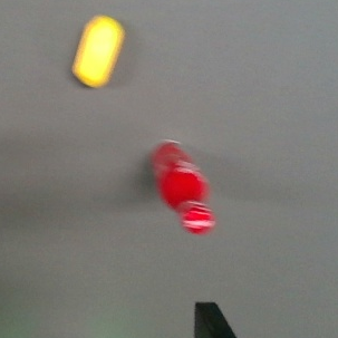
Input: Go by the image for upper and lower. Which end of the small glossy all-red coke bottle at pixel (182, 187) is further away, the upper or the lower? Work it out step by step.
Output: Ends: upper (161, 143); lower (204, 233)
Axis, lower to upper (right, down, forward): x=-0.21, y=-0.47, z=0.86
Result: Upper
